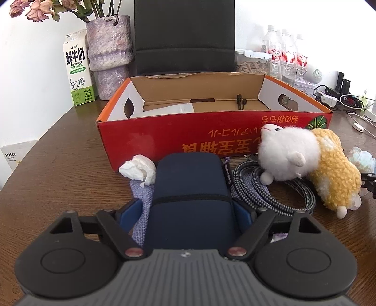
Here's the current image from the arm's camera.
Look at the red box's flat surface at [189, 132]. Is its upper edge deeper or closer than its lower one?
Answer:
closer
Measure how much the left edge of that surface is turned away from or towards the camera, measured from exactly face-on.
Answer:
11 degrees towards the camera
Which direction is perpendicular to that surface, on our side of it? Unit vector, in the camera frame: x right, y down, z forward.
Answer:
[0.15, 0.63, -0.76]
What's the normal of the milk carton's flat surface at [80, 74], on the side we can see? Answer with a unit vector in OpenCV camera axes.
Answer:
[0.31, 0.54, -0.78]
